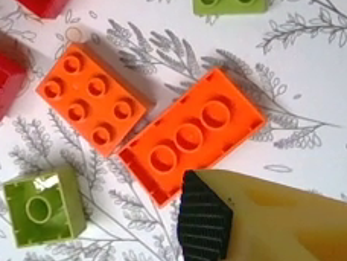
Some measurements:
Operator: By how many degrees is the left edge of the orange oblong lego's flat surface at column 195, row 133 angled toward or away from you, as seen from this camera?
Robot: Away from me by 11 degrees
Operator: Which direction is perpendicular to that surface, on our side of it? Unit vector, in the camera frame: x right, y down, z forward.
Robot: (-0.23, 0.13, -0.96)
